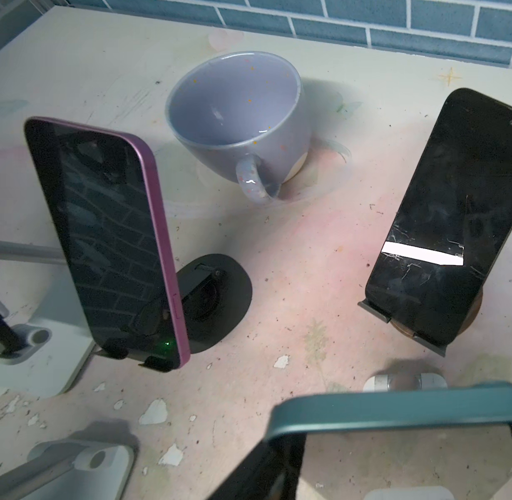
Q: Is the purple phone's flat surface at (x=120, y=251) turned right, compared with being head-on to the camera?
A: no
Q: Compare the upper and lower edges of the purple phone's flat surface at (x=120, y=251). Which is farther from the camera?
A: the lower edge
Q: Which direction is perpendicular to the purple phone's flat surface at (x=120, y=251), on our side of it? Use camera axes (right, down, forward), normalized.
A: (-0.55, 0.34, -0.76)
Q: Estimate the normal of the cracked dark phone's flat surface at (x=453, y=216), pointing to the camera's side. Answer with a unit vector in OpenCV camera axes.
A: (-0.66, 0.08, -0.75)
